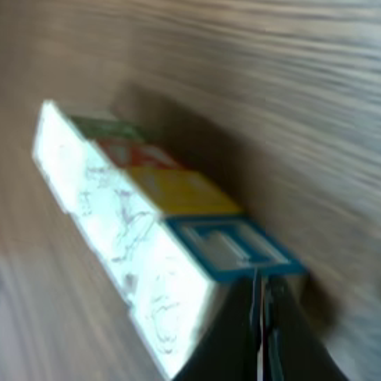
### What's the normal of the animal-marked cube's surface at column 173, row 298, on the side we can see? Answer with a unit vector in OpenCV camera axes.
(-0.83, -0.04, -0.55)

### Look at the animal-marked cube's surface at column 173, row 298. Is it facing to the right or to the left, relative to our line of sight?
to the left

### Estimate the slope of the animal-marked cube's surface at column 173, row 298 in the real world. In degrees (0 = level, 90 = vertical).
1°

